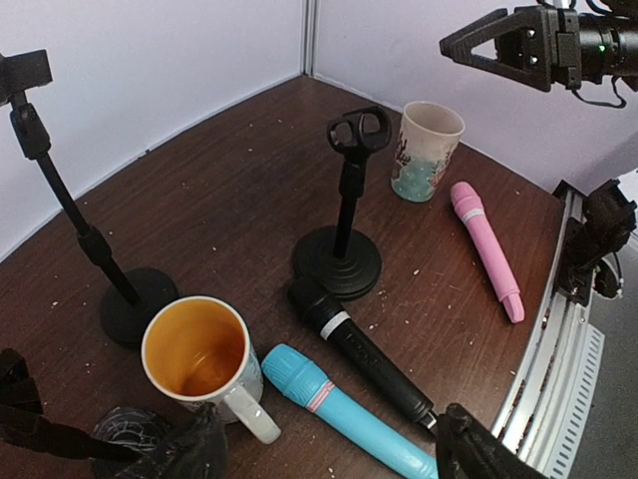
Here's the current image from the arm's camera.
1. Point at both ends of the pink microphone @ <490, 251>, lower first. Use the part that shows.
<520, 321> and <456, 183>
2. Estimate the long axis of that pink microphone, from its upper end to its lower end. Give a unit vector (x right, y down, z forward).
x=0.15, y=0.81, z=-0.57
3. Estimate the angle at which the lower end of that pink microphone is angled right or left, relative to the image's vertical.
25 degrees right
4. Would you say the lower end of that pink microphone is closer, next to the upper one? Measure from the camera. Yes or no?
yes
